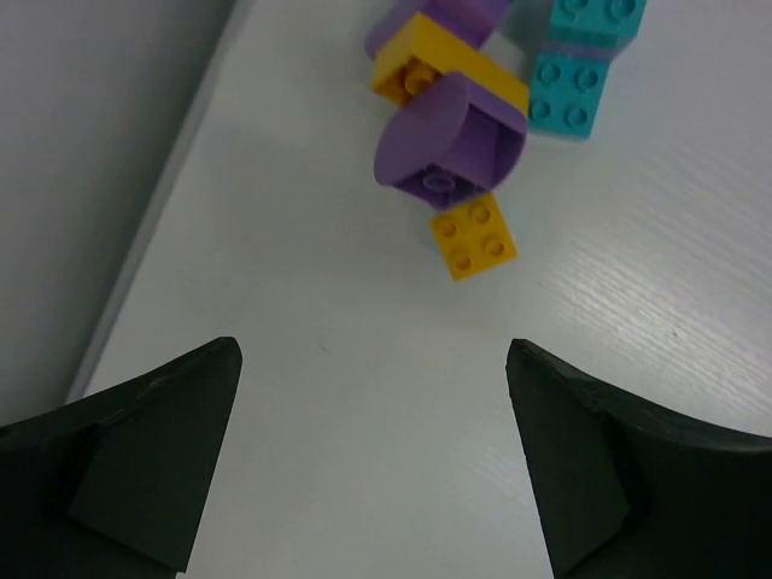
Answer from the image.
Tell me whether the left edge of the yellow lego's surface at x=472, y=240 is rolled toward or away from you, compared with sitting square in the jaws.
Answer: away from me
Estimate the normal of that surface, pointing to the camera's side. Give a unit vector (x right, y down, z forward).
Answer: [-0.21, 0.21, -0.96]
